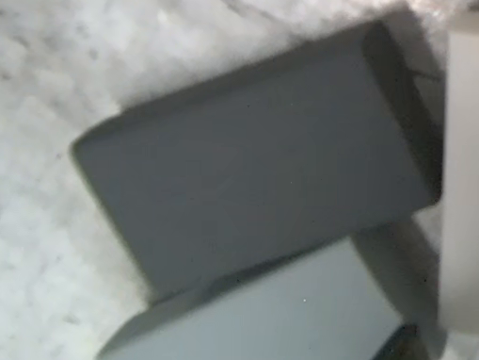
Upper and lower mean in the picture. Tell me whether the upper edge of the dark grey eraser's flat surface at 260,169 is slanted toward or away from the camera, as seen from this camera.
Toward the camera.
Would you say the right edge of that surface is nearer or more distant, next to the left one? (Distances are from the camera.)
Nearer.
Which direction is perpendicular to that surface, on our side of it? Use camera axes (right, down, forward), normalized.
[-0.45, 0.48, -0.76]
